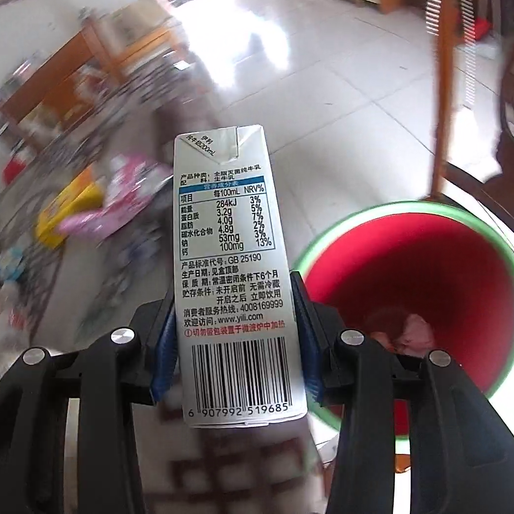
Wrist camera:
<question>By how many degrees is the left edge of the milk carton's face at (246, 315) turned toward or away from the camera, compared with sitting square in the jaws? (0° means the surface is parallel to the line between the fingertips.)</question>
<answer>away by 4 deg</answer>
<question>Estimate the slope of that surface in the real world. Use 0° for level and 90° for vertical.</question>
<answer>26 deg</answer>
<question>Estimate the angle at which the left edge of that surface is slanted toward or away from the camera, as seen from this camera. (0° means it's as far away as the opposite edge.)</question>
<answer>away by 2 deg</answer>
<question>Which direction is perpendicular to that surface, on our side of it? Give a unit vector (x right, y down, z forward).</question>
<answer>(0.00, -0.26, -0.97)</answer>
